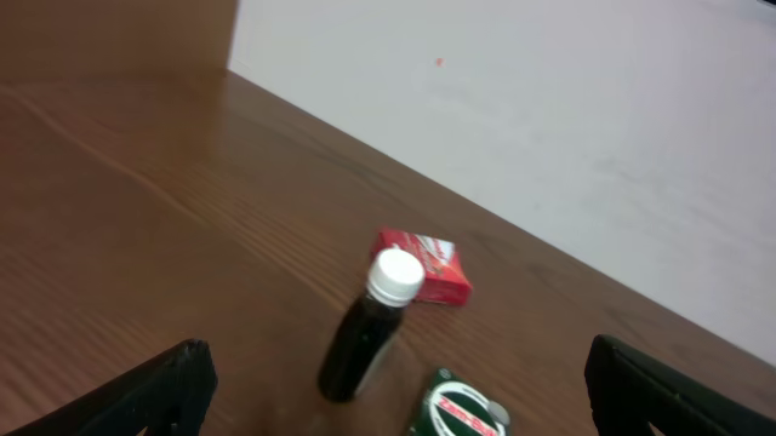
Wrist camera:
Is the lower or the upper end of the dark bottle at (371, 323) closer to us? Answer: upper
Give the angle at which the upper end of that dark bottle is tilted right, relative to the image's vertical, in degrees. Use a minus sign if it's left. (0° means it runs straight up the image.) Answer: 30
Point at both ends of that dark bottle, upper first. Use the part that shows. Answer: (411, 254) and (328, 398)
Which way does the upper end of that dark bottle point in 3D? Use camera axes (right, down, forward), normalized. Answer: x=0.42, y=-0.81, z=-0.41
